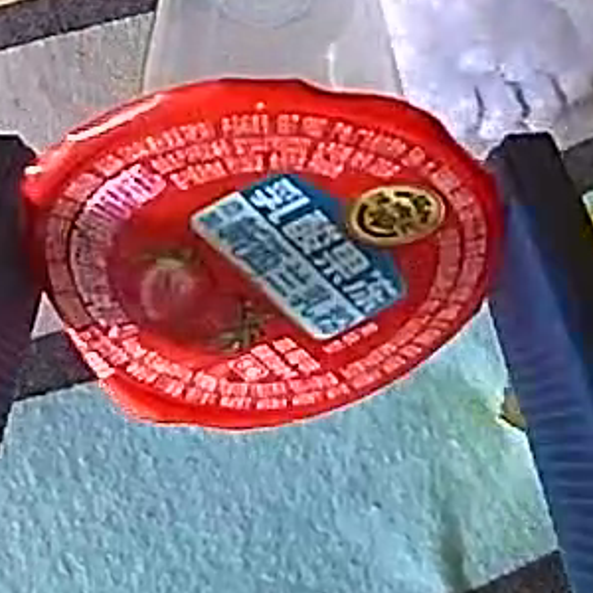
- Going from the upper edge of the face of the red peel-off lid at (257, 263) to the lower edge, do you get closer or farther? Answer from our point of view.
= Farther.
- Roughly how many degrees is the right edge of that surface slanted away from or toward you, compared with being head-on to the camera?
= Away by 2 deg.
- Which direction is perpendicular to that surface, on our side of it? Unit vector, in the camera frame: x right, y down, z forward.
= x=0.06, y=0.69, z=-0.72
